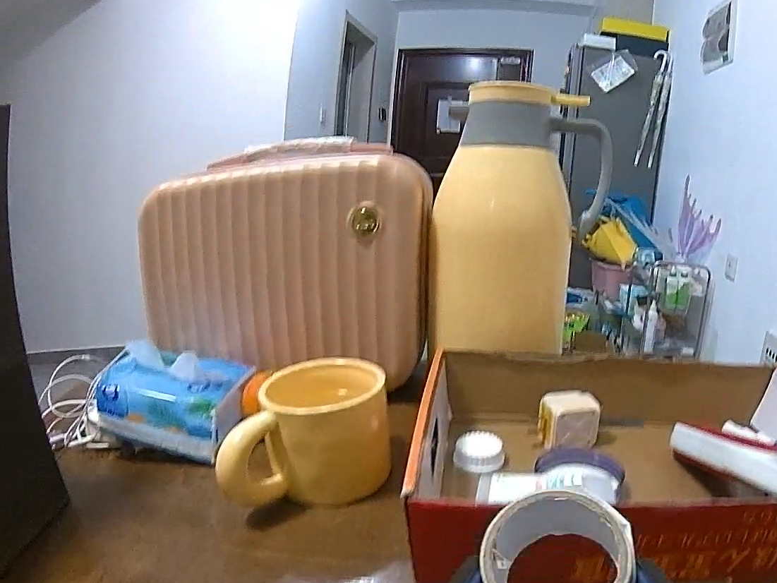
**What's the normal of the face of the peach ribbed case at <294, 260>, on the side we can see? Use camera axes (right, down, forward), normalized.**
x=-0.17, y=0.21, z=-0.96

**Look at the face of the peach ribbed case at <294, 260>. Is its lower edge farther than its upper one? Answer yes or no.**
yes

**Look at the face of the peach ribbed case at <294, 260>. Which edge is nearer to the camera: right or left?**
right

